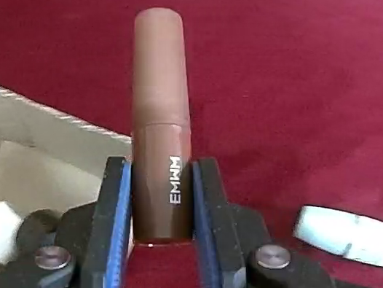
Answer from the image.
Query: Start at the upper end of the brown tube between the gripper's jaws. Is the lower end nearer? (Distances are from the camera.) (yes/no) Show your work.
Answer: Ends: lower (161, 243); upper (159, 8)
Axis, upper to lower (right, down, forward): (0.04, 0.93, -0.36)
Result: Yes
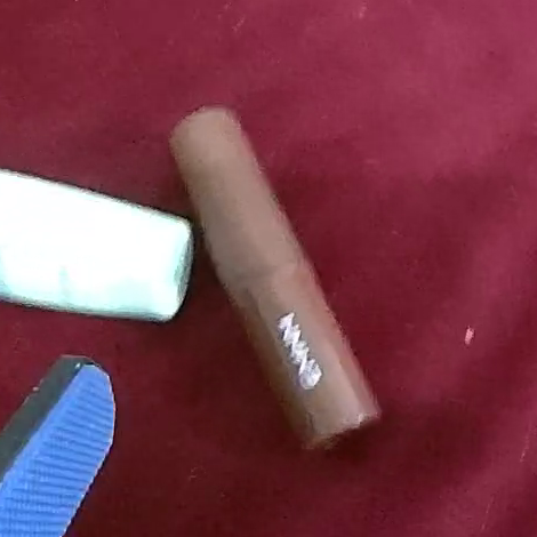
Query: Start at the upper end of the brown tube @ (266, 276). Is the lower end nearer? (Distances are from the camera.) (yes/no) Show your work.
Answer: Ends: lower (344, 437); upper (195, 112)
Axis, upper to lower (right, down, forward): (0.38, 0.84, -0.38)
Result: Yes
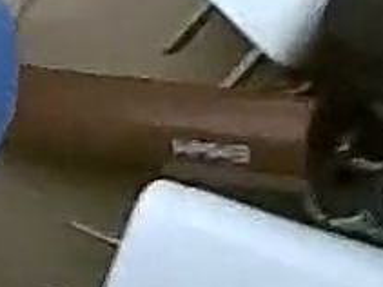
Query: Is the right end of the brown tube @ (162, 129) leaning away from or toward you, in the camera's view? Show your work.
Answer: Ends: right (318, 142); left (7, 110)
Axis, left to right (right, down, forward): (0.82, 0.07, -0.56)
Result: Toward
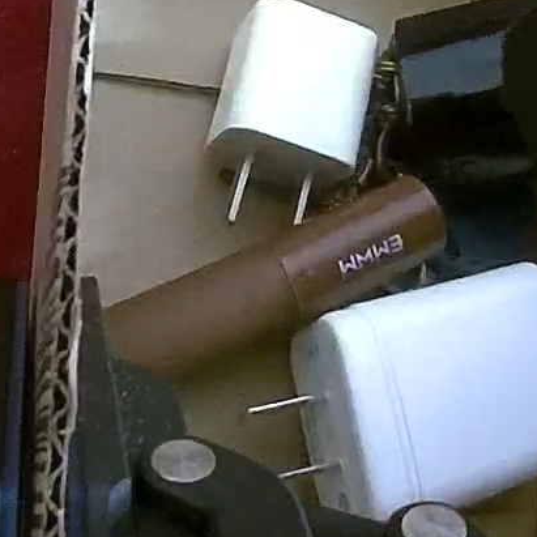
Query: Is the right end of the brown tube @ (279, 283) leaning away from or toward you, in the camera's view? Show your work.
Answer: Ends: right (439, 203); left (115, 356)
Axis, left to right (right, down, forward): (0.90, -0.41, 0.14)
Result: Away
